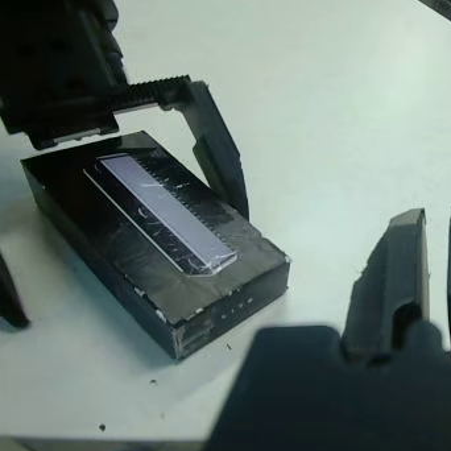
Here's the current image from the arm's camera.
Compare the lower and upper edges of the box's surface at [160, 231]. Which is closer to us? the lower edge
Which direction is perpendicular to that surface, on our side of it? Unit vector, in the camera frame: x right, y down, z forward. x=0.02, y=-0.68, z=-0.73
